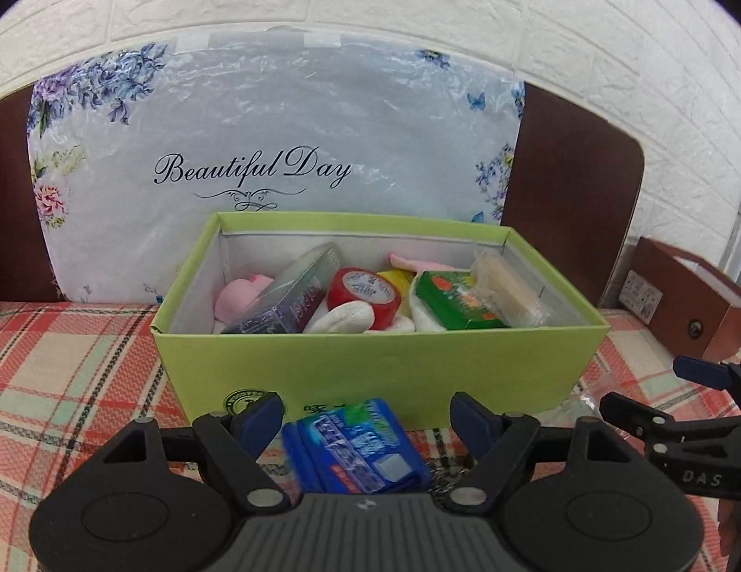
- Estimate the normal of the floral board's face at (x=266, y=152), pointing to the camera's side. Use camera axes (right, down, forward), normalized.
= [0.16, 0.49, -0.85]
